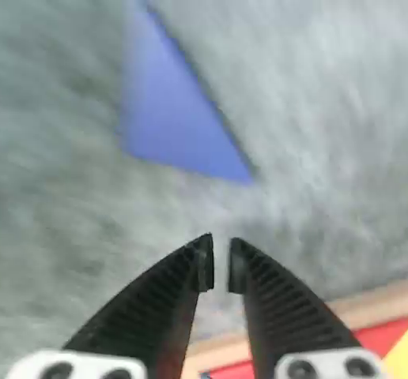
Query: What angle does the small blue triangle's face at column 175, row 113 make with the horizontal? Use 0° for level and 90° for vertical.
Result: 2°
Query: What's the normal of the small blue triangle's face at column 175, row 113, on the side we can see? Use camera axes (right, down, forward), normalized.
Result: (-0.07, 0.34, -0.94)
